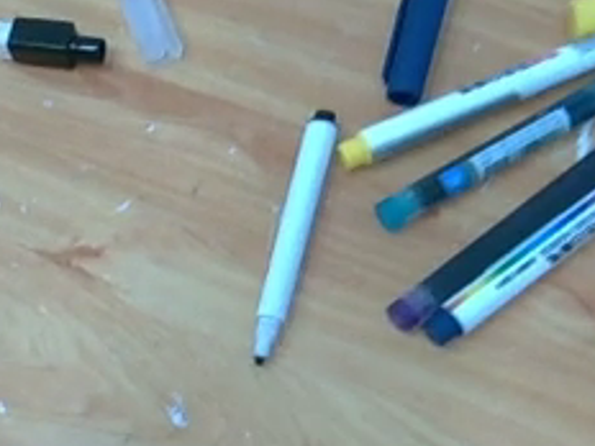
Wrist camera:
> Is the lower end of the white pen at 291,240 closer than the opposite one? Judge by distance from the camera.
yes
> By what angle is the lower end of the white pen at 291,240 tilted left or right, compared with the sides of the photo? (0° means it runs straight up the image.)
left by 15 deg
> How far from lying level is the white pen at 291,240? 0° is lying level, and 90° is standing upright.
1 deg
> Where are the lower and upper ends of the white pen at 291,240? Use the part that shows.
258,363 and 326,110
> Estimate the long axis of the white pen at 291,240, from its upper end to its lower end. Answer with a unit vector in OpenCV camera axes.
[-0.22, 0.91, -0.36]
